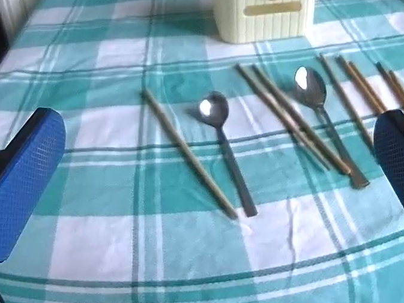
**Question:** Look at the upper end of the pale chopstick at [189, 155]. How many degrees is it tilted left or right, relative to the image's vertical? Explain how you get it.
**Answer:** Ends: upper [144, 89]; lower [237, 218]
Result: 36° left

